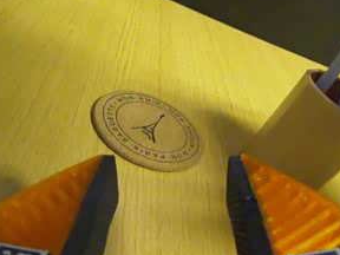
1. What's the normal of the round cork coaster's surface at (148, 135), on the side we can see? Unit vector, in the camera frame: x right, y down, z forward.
x=0.47, y=-0.66, z=-0.59
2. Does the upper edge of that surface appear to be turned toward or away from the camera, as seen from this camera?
Away.
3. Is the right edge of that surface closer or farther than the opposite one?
Farther.
